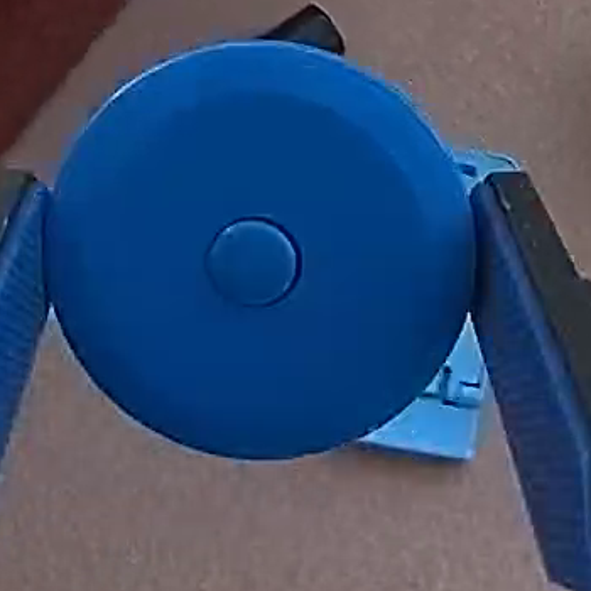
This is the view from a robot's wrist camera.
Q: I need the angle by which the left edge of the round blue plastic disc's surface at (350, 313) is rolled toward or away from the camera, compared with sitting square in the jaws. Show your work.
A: Normal (right, down, forward): x=-0.04, y=0.23, z=-0.97
Line between the fingertips: x=1.00, y=-0.01, z=0.04
Result: Away by 5 degrees.
